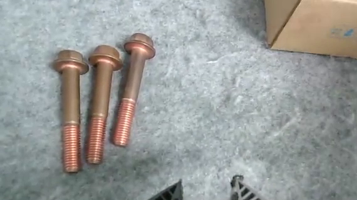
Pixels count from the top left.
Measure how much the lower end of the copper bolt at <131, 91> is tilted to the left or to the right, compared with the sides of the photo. To the left by 13 deg.
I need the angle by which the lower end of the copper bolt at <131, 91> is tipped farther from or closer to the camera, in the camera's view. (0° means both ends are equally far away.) Closer to the camera by 22 deg.
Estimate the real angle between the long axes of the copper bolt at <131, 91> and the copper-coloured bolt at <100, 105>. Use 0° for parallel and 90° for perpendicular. 7 deg.
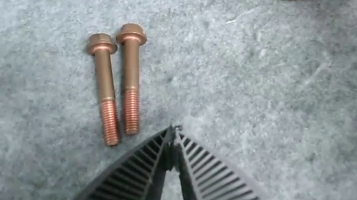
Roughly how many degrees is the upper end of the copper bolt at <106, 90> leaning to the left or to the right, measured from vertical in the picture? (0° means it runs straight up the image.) To the left by 6 deg.
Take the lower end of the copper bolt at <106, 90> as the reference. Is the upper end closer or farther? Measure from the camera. Farther.
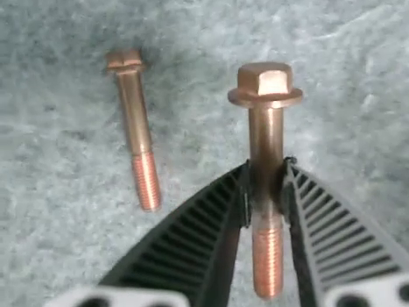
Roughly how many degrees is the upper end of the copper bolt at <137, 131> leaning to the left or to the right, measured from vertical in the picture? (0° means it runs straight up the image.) To the left by 10 deg.
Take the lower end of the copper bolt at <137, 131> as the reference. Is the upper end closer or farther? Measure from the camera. Closer.
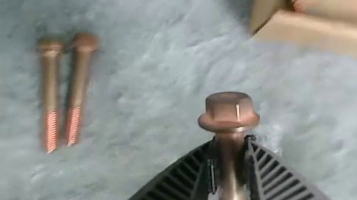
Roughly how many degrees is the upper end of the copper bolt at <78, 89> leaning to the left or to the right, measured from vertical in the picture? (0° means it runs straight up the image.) To the right by 8 deg.
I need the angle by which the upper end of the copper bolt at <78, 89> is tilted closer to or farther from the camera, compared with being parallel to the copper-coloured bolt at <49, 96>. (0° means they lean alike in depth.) Closer to the camera by 3 deg.
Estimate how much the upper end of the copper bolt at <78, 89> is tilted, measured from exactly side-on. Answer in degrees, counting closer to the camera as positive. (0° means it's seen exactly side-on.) 4
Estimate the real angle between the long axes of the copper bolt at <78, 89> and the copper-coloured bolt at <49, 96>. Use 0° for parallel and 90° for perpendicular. 8 deg.
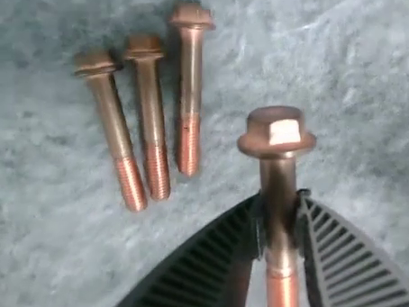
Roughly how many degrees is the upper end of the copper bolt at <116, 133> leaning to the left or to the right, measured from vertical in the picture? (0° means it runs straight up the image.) To the left by 17 deg.
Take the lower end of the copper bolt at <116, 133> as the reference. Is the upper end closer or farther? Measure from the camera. Closer.
